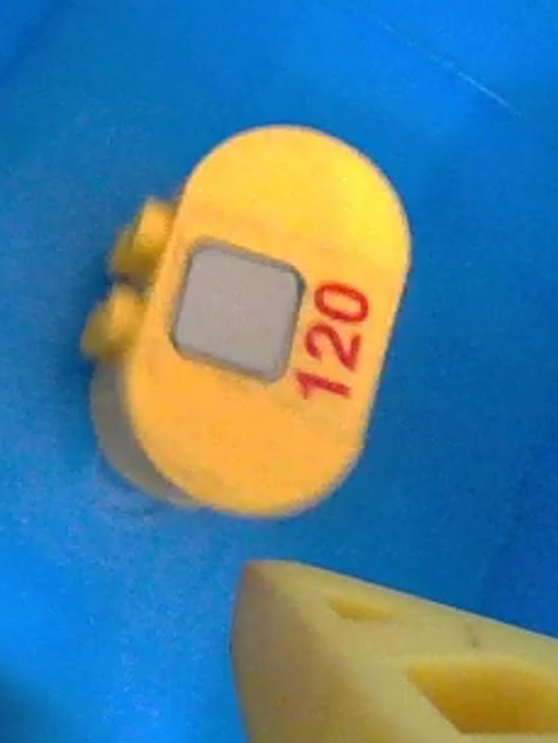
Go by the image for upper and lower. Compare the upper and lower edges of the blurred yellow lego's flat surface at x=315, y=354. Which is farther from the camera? upper
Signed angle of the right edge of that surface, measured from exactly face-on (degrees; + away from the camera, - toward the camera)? 22
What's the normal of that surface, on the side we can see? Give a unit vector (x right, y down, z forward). (0.35, -0.12, -0.93)
